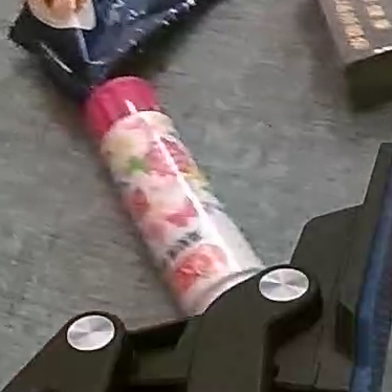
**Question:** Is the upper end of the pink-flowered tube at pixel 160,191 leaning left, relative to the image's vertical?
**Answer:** Yes

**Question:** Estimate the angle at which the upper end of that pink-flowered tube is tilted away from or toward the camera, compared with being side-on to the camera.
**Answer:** 34 degrees away

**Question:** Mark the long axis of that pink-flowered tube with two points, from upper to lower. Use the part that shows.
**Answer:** 102,82 and 226,296

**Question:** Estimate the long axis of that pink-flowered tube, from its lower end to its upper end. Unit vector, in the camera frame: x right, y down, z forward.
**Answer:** x=-0.46, y=-0.73, z=0.51

